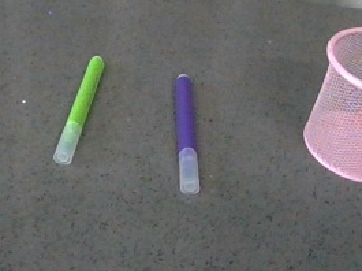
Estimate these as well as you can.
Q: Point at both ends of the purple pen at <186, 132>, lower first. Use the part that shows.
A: <190, 192> and <182, 74>
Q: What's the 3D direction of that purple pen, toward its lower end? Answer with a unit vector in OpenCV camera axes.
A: (0.03, 0.70, -0.71)
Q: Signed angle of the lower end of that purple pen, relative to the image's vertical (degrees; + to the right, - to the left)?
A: 4
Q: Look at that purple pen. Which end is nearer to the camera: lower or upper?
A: the lower end
